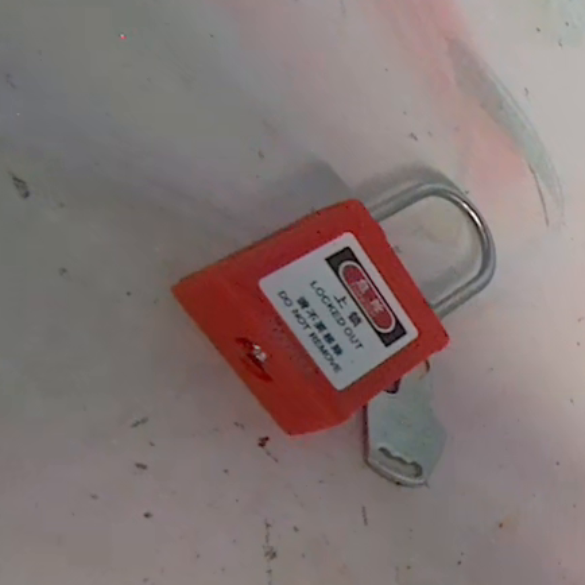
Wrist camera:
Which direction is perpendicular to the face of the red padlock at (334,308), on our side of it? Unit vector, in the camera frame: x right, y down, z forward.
x=0.51, y=-0.24, z=-0.82
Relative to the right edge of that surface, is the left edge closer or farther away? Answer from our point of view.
closer
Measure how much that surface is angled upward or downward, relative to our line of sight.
up by 16°
